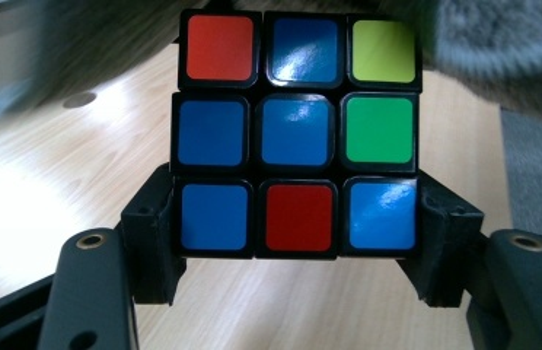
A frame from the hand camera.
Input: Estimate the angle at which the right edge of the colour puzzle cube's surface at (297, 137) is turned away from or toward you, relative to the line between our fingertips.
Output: 2 deg toward me
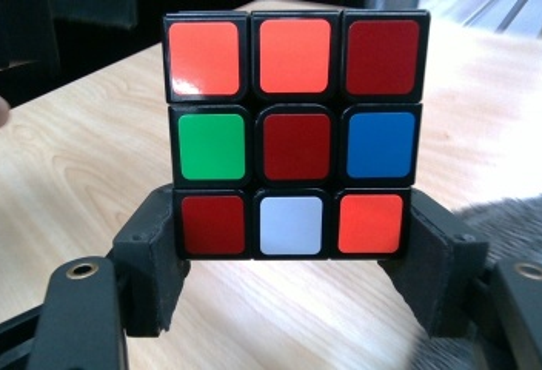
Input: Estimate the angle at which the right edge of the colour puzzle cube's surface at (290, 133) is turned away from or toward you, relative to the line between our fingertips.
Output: 3 deg toward me
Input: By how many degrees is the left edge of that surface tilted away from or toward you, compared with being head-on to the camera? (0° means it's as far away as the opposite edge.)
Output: 3 deg toward me
